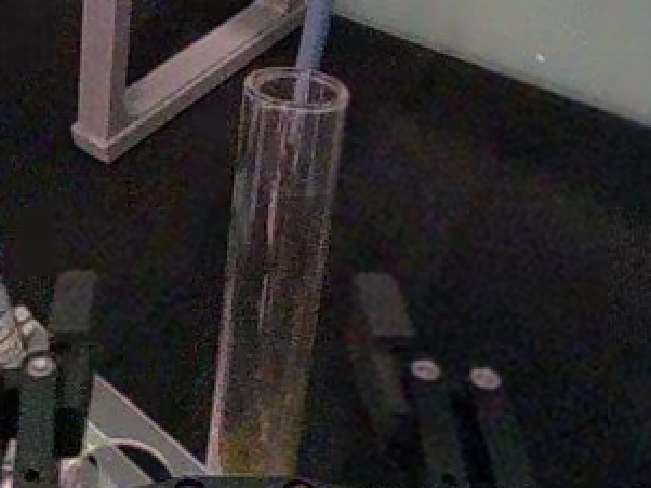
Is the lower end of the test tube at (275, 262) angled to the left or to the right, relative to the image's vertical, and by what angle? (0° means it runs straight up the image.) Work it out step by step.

Ends: lower (250, 478); upper (298, 68)
Result: 7° to the left.

